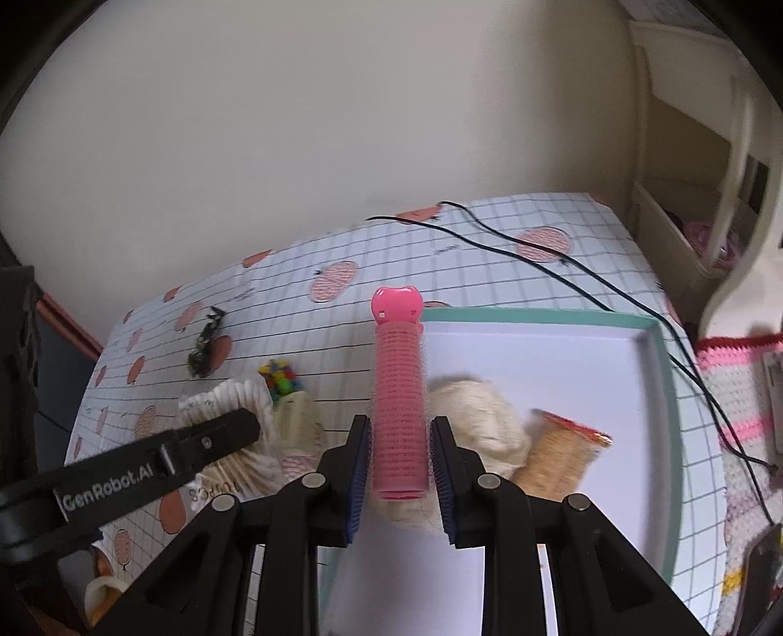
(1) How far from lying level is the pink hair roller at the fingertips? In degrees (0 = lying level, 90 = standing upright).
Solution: 3 deg.
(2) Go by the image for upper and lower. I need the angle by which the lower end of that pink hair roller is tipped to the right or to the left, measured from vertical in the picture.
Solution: 0 deg.
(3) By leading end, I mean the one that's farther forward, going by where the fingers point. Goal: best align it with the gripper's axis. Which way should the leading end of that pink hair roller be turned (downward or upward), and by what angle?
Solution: Turn it down by 38 deg.
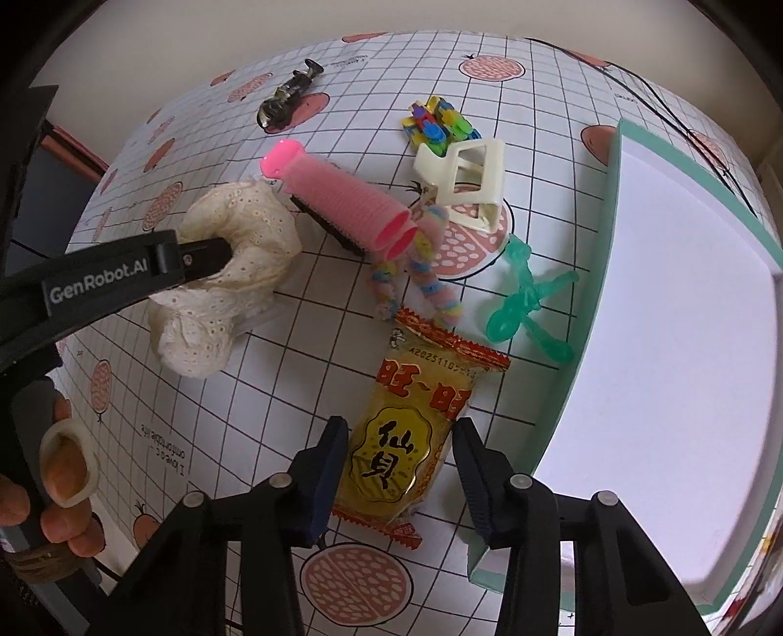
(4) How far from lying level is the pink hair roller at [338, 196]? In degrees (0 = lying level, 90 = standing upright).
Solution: 5 deg.
